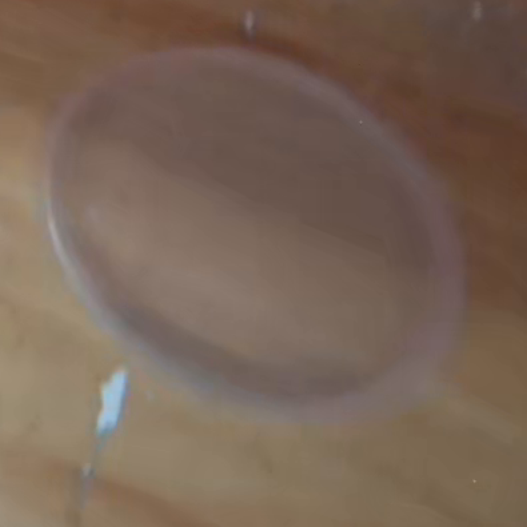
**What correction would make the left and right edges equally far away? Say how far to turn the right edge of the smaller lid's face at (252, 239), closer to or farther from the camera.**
turn it 15 degrees closer to the camera

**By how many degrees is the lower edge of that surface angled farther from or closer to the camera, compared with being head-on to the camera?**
5 degrees farther

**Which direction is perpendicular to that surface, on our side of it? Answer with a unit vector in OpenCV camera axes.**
x=0.26, y=0.10, z=-0.96

